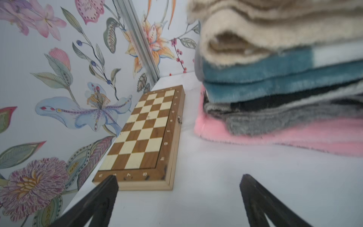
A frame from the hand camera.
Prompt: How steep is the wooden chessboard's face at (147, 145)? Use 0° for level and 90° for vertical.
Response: 2°

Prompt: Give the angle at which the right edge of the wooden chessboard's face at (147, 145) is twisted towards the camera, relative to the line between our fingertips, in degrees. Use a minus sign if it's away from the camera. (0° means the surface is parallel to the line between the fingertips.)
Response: 16

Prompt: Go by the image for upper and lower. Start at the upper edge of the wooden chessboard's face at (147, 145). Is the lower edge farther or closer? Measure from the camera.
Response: closer

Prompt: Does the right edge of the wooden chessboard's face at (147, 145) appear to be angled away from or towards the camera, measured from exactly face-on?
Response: towards

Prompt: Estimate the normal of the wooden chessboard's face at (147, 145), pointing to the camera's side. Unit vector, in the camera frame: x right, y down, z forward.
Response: x=-0.27, y=-0.76, z=-0.59

